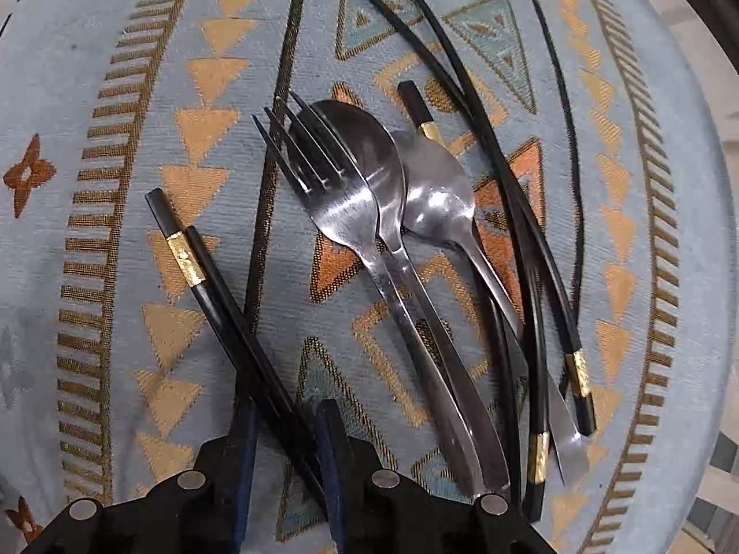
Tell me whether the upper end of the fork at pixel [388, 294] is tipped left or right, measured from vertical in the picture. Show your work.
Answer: Ends: upper [268, 105]; lower [480, 496]
Result: Left.
